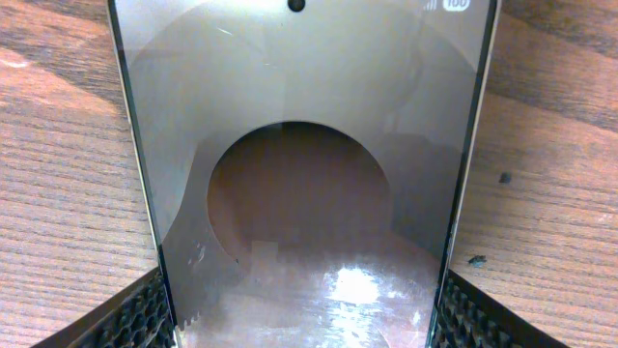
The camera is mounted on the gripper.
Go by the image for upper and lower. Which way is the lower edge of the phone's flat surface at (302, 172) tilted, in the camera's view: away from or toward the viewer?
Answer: Away.
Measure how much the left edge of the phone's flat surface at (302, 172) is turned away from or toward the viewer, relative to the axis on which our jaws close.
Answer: 1 degree away.
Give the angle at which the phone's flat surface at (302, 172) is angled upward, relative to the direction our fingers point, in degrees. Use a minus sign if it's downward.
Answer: 4
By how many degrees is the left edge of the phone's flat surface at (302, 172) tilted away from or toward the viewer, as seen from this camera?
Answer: 3 degrees away.
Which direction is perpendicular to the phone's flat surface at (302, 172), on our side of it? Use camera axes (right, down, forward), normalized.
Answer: (-0.02, 0.38, -0.93)
